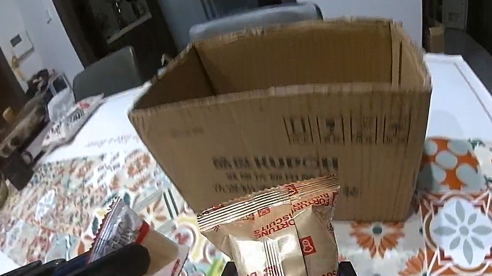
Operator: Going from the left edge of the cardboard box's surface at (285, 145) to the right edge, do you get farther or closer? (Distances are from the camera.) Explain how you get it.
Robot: Normal (right, down, forward): x=-0.27, y=0.68, z=-0.68
Result: closer
